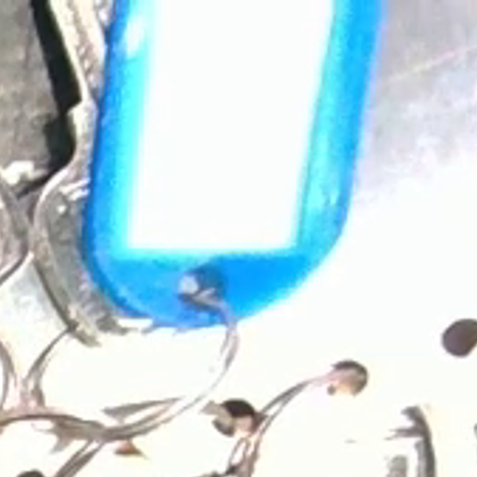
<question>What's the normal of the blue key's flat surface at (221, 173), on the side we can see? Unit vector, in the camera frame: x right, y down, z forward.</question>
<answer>(0.25, -0.04, -0.97)</answer>
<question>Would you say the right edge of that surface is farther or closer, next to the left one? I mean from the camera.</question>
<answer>Farther.</answer>
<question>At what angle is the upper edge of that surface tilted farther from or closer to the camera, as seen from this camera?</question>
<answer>Farther from the camera by 5 degrees.</answer>
